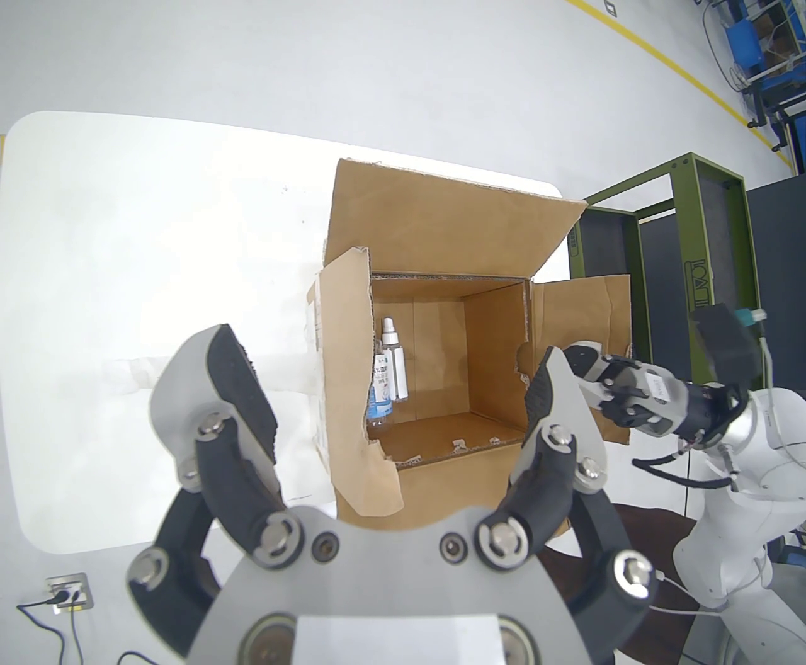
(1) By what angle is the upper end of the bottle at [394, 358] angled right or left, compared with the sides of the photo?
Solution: 10° left
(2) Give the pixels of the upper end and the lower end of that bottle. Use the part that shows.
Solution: [387, 317] and [401, 401]
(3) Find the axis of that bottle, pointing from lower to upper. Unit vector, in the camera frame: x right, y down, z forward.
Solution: x=-0.17, y=-0.98, z=0.07
